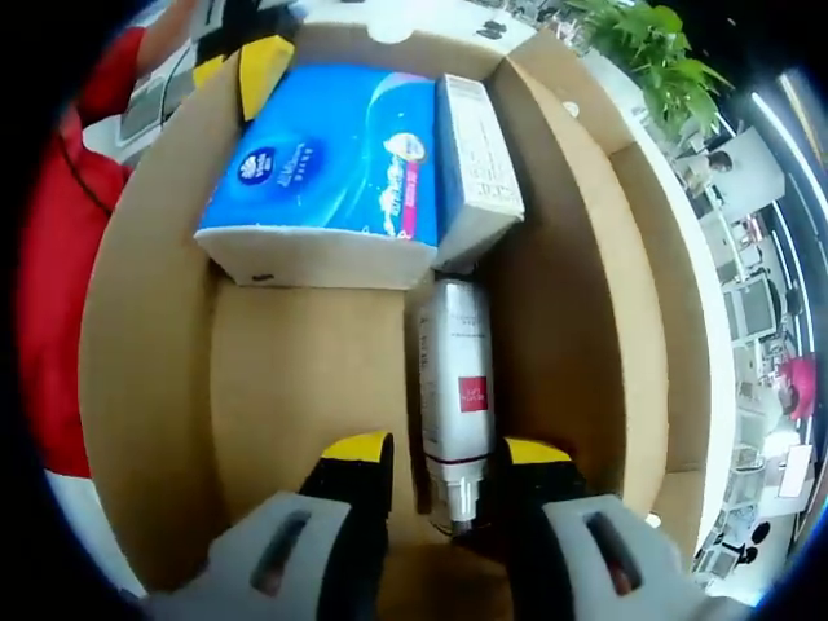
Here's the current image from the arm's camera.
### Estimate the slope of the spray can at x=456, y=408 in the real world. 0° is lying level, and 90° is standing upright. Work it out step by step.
Ends: lower x=456, y=534; upper x=453, y=279
Axis, upper to lower (right, down, forward): [-0.01, 0.97, -0.25]
Up: [0.25, -0.26, -0.93]
Result: 1°

